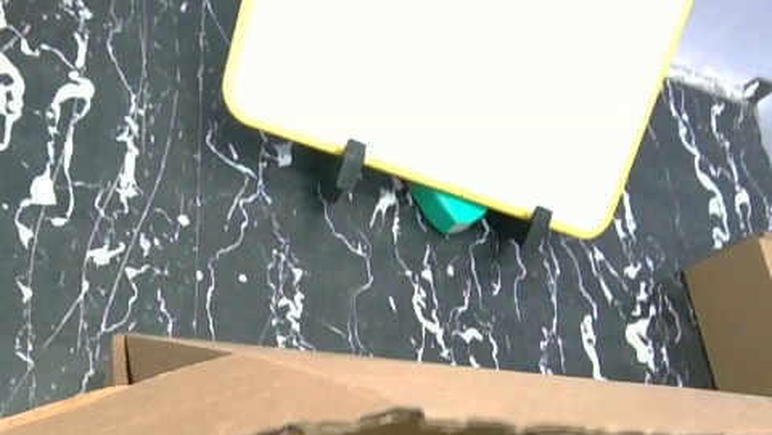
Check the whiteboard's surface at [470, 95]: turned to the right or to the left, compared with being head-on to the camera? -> Right
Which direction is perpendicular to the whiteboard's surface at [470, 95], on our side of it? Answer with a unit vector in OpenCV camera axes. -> x=0.45, y=0.03, z=-0.90
